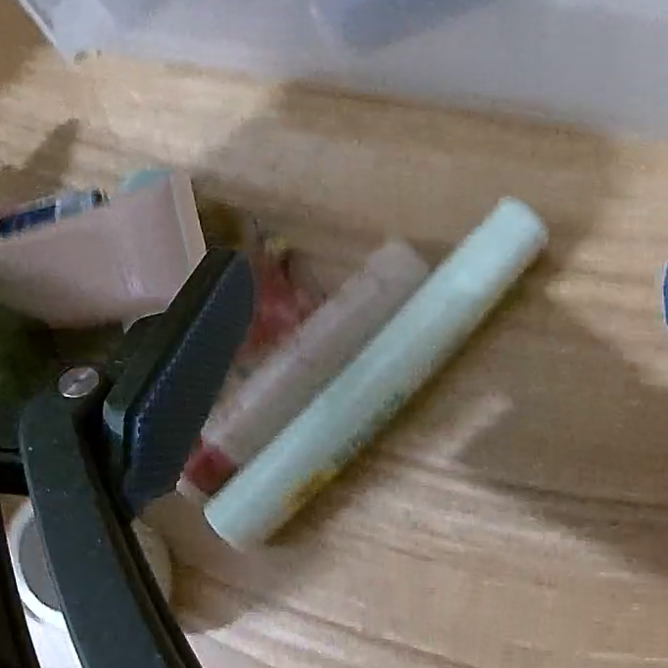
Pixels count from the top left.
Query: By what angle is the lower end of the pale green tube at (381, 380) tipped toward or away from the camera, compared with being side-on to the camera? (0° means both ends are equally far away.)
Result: away from the camera by 1 degree
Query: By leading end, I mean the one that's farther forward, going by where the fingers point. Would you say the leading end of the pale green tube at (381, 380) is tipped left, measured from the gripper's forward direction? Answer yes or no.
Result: no
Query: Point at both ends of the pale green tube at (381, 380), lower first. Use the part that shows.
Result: (220, 536) and (534, 212)
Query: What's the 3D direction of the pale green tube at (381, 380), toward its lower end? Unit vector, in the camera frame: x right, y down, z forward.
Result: (-0.70, 0.72, 0.01)
